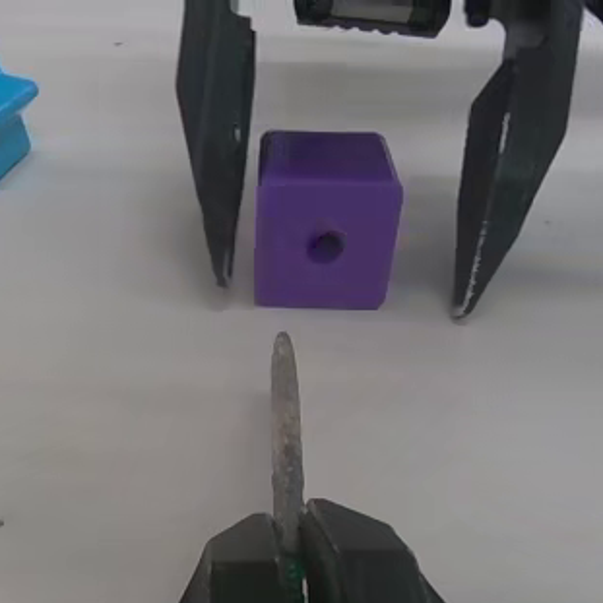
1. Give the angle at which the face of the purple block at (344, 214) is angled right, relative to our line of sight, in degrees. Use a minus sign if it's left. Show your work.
Normal (right, down, forward): [0.03, 0.50, -0.86]
Result: 5
